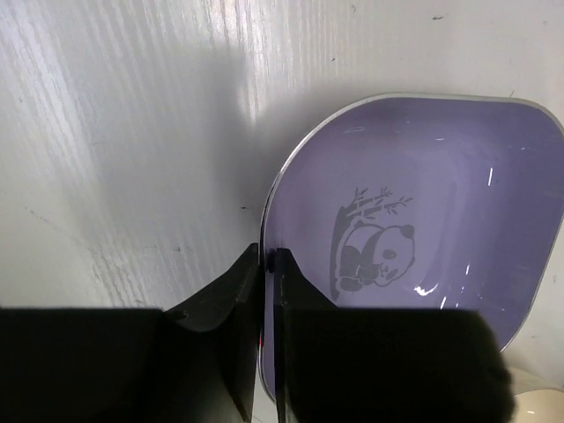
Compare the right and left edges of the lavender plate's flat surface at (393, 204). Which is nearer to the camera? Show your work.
Normal (right, down, forward): (0.21, 0.36, -0.91)
Result: Left.
